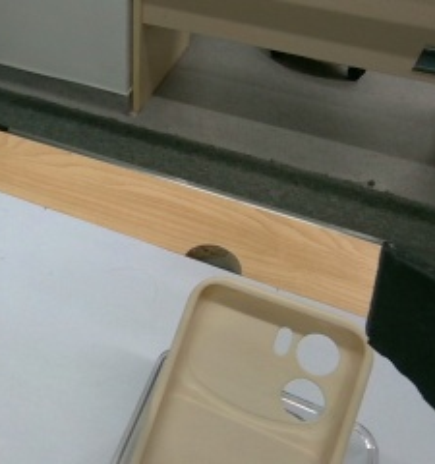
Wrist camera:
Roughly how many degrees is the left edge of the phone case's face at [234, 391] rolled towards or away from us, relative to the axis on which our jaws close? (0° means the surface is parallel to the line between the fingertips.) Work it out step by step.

Normal (right, down, forward): x=0.05, y=-0.19, z=-0.98
Line between the fingertips: x=0.98, y=0.01, z=0.19
Result: away by 8 degrees

